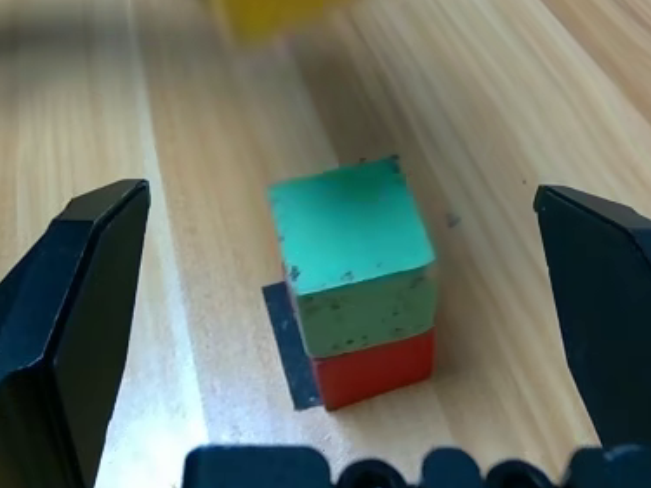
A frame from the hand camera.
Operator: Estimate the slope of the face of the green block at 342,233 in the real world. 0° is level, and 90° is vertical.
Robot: 2°
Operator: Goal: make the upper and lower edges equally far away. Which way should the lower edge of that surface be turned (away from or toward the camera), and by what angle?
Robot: Turn it away from the camera by 38°
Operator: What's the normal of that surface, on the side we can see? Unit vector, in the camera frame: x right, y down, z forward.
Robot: (-0.09, -0.60, -0.80)
